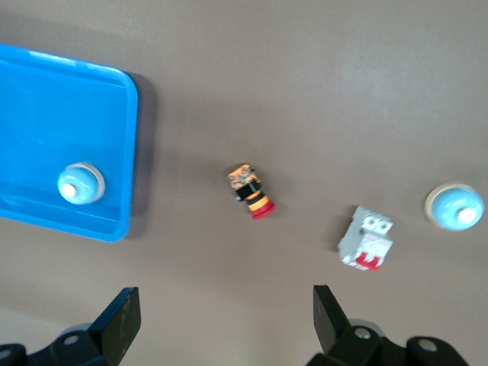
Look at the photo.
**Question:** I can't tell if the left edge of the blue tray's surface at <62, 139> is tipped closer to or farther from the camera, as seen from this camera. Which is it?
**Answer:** Farther

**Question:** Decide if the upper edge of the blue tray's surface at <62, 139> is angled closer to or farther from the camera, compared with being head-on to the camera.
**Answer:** Closer

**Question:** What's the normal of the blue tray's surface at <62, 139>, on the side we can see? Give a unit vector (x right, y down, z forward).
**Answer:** (-0.13, 0.30, -0.95)

